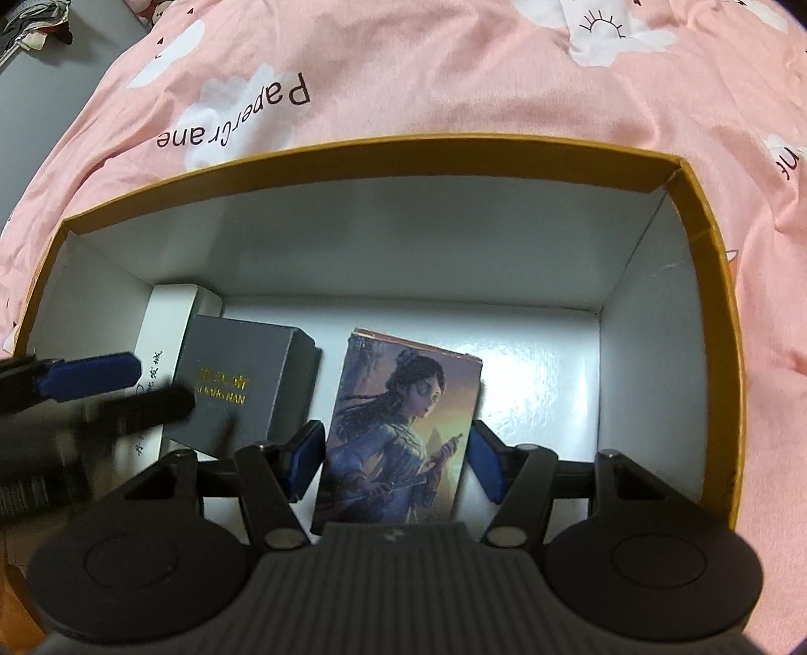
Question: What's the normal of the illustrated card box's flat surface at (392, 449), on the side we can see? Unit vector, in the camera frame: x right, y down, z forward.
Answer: (-0.04, -0.18, -0.98)

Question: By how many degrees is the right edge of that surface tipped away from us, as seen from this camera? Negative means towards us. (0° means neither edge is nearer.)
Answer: -4

